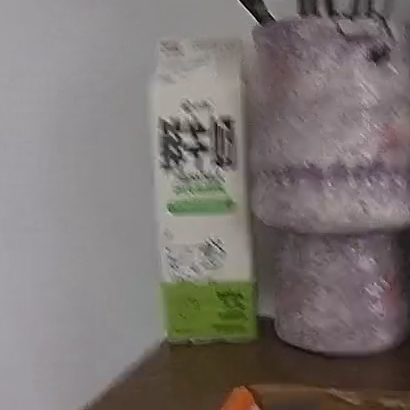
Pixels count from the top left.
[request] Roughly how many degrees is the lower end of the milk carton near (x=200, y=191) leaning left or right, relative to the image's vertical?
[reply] Right by 4°.
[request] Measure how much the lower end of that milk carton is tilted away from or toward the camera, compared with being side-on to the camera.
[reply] Away by 6°.
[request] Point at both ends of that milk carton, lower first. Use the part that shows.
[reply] (x=215, y=342) and (x=193, y=38)
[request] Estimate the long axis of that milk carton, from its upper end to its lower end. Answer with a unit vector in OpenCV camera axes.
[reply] (0.08, 0.99, 0.12)
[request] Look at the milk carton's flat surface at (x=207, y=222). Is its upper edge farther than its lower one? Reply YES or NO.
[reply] NO
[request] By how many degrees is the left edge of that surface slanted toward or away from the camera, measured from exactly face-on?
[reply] Away by 8°.
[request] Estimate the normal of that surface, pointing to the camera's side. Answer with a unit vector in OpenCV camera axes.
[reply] (-0.14, 0.14, -0.98)
